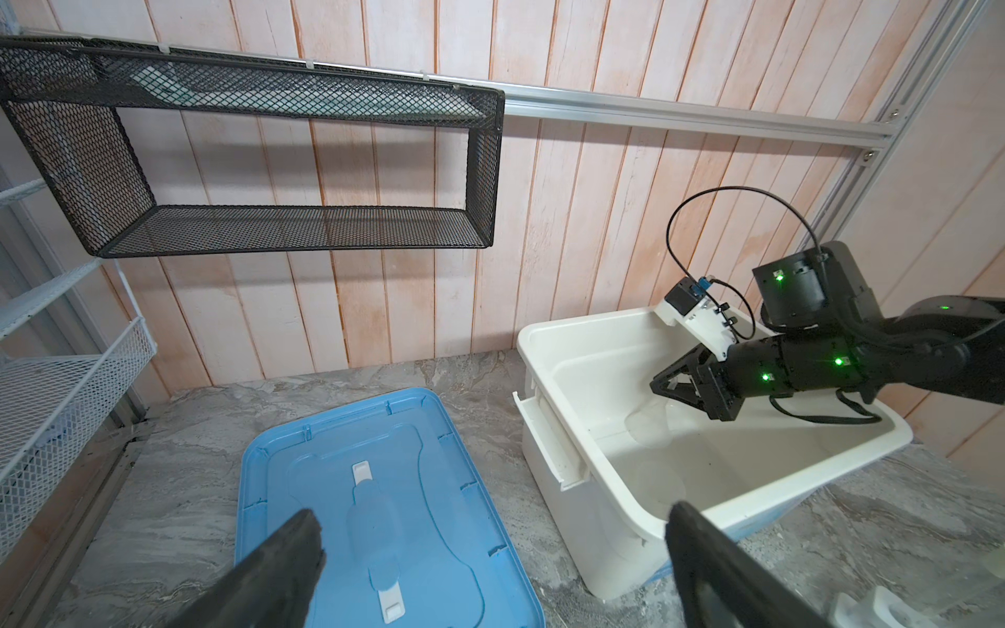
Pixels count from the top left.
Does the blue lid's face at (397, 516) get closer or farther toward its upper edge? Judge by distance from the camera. farther
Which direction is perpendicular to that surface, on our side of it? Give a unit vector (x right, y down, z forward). (0.11, -0.83, -0.54)
